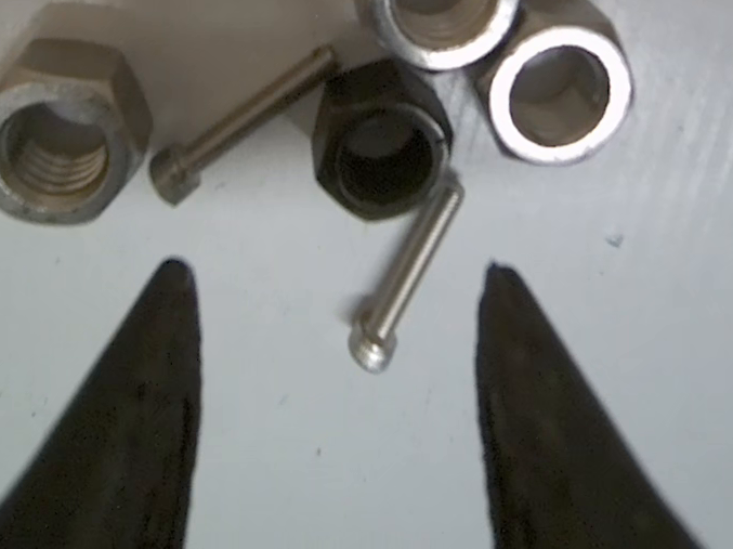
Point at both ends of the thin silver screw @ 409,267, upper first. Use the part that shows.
457,179 and 356,361
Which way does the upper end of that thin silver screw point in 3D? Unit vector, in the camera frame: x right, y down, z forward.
[0.49, -0.75, -0.44]
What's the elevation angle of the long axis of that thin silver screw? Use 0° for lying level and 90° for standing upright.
6°
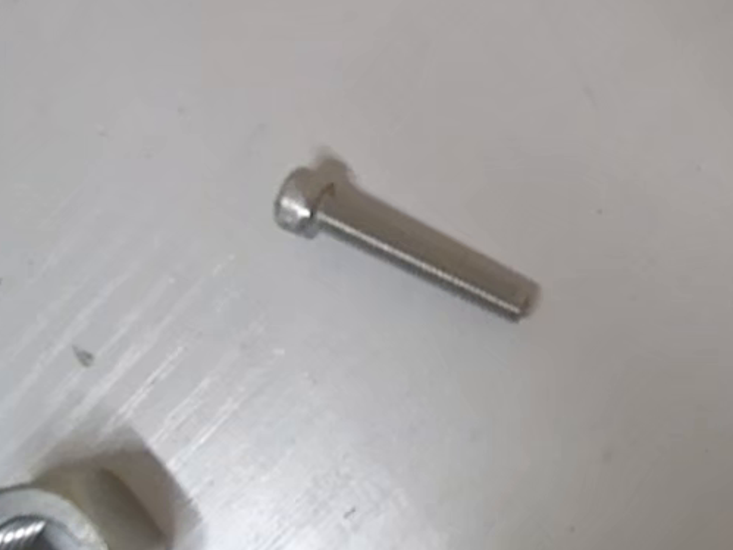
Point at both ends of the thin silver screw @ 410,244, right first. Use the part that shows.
531,304 and 282,180
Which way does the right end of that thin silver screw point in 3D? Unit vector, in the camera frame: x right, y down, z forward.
[0.87, 0.41, -0.27]
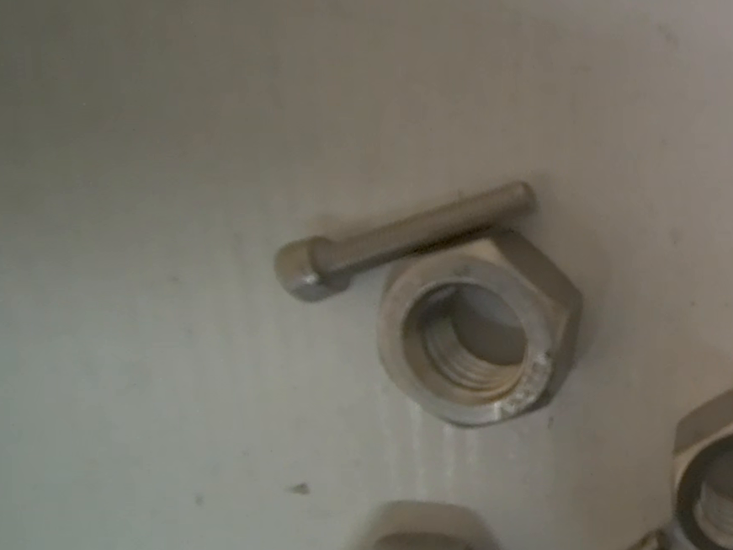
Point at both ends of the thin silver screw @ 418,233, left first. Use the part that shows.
279,282 and 534,193
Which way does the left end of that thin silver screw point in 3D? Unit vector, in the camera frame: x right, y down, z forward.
[-0.77, 0.32, 0.55]
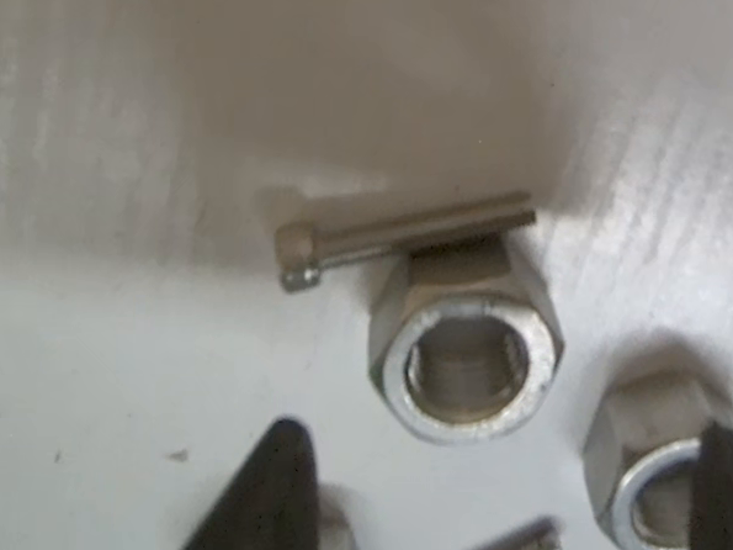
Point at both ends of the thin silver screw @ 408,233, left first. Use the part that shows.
276,260 and 534,206
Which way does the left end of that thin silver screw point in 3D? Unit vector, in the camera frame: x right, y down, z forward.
[-0.98, 0.17, 0.09]
